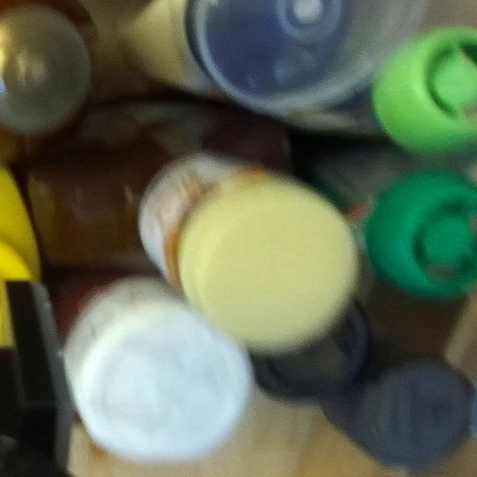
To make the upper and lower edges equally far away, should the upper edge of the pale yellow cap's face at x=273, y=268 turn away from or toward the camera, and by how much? Turn it away from the camera by 19 degrees
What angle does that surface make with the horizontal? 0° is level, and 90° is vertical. 6 degrees
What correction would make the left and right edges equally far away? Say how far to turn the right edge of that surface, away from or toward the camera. Turn it toward the camera by 18 degrees
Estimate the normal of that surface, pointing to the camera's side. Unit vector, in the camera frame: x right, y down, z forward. [0.26, 0.28, -0.92]
